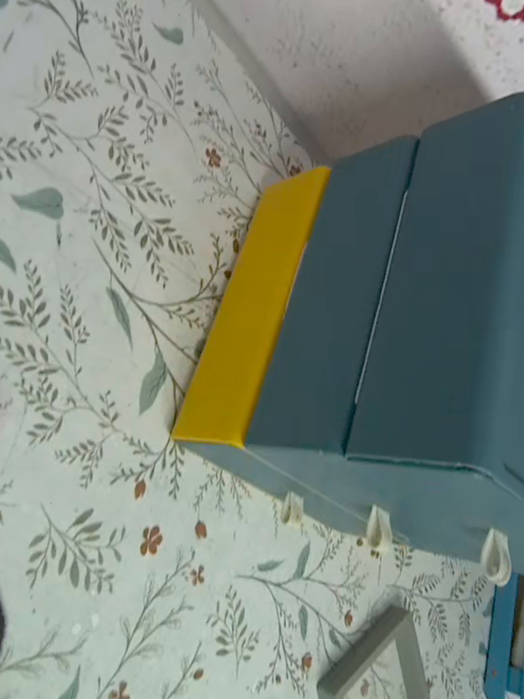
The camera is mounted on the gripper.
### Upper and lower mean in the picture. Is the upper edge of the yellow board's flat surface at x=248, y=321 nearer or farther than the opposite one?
farther

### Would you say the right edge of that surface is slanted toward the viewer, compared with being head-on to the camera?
yes

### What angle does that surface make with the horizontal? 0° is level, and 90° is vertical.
87 degrees

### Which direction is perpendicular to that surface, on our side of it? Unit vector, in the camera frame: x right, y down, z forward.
x=-0.65, y=-0.45, z=-0.61

